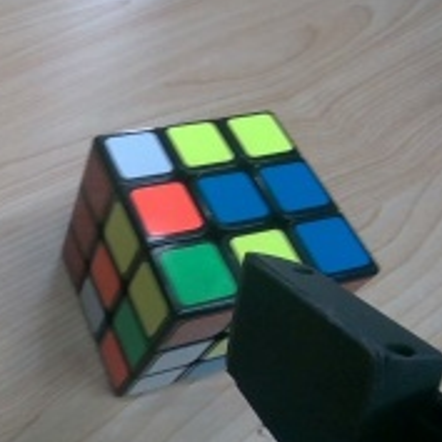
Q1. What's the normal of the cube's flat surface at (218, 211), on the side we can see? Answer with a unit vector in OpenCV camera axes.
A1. x=0.36, y=-0.56, z=-0.74

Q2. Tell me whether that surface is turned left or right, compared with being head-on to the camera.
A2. right

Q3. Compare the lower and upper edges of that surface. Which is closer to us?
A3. the lower edge

